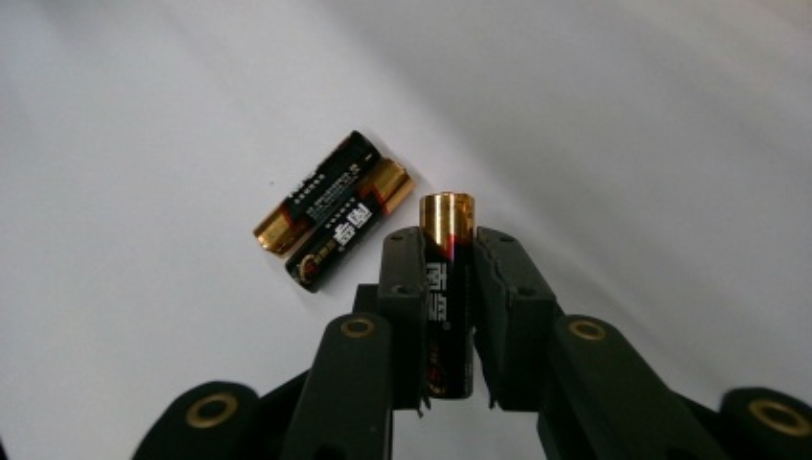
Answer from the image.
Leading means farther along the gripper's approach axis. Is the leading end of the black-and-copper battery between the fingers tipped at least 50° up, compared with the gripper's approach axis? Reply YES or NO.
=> YES
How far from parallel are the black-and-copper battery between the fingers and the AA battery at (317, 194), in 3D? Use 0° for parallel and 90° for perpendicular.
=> 45°
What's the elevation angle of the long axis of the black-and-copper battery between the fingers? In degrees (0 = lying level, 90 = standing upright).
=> 5°
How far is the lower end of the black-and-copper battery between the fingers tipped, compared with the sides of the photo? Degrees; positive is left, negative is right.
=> -1
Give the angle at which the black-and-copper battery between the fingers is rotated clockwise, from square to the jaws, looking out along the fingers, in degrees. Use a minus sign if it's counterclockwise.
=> -1
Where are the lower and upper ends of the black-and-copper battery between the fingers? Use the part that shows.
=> (452, 397) and (447, 192)
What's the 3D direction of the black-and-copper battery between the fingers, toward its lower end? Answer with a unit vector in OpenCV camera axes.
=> x=0.01, y=0.99, z=-0.16
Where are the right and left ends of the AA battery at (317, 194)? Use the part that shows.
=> (370, 142) and (264, 247)
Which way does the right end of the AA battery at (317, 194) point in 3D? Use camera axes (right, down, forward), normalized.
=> x=0.70, y=-0.71, z=0.04
